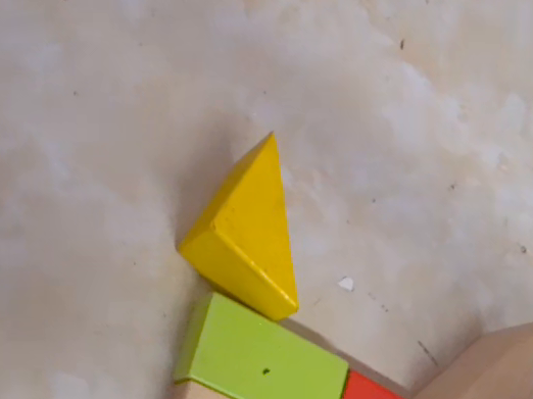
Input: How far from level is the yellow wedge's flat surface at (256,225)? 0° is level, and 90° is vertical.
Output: 1 degree
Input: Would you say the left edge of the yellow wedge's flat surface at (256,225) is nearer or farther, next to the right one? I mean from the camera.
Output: nearer
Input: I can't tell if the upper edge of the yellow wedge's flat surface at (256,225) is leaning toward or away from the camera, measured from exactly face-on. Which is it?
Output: away
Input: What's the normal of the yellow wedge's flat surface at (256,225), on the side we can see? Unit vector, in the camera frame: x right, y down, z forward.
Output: x=0.51, y=-0.30, z=-0.80
